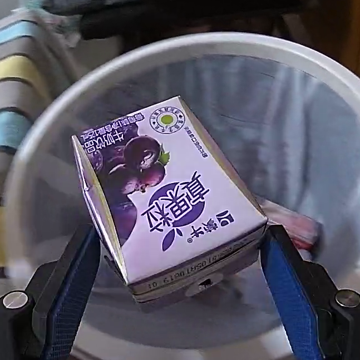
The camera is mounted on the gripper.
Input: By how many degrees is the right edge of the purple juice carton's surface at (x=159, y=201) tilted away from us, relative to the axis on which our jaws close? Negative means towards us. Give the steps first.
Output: Normal (right, down, forward): [-0.07, -0.56, -0.82]
Line between the fingertips: [1.00, 0.00, 0.01]
Result: -5
